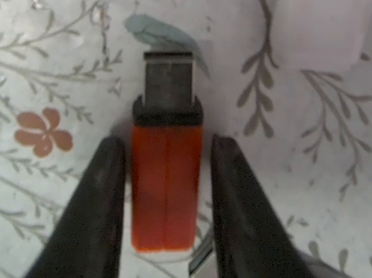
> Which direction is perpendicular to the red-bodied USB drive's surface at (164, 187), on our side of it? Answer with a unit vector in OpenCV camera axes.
[0.10, 0.64, -0.76]
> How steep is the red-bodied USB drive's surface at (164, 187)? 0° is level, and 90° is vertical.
2 degrees
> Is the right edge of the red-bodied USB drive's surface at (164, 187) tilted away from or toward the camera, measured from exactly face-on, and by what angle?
5 degrees away from the camera
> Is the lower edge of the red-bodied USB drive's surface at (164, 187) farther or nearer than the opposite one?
Farther
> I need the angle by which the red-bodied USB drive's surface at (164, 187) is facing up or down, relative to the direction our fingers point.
12 degrees up
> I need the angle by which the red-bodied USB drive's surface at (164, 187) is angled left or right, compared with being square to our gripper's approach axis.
4 degrees right
